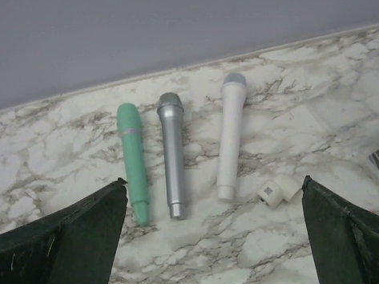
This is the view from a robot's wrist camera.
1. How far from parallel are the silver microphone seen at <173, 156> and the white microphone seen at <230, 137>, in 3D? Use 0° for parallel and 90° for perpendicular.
13 degrees
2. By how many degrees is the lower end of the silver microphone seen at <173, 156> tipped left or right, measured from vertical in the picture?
right by 4 degrees
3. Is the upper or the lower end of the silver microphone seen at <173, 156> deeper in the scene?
upper
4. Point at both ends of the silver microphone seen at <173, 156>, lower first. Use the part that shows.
<178, 219> and <169, 92>
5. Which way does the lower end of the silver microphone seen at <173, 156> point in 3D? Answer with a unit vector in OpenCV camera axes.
(0.09, 0.89, -0.45)
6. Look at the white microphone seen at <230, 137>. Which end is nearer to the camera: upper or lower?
lower
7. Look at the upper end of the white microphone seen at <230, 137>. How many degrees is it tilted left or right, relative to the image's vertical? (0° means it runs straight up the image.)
right by 4 degrees
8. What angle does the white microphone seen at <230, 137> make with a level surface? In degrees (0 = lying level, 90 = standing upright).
5 degrees
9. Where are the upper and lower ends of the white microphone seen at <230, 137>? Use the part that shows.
<235, 73> and <225, 200>
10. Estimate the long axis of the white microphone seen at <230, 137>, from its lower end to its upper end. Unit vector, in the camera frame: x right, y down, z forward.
(0.12, -0.92, 0.37)
